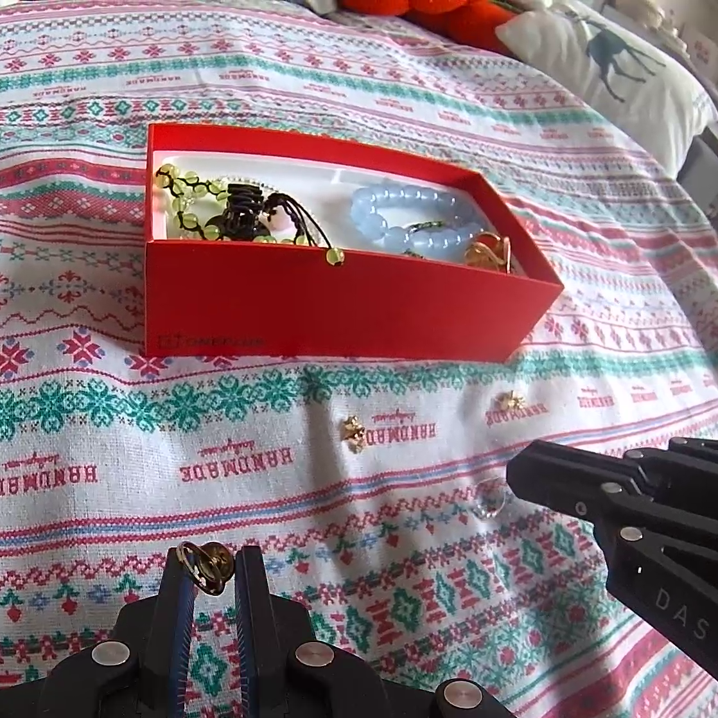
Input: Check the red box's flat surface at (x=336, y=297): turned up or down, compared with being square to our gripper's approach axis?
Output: down
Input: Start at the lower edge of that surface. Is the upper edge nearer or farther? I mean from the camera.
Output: nearer
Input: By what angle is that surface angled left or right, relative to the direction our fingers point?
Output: 8° right
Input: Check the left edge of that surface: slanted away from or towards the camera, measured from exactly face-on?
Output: towards the camera
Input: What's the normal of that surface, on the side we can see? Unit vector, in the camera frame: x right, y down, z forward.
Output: [0.25, 0.78, -0.57]
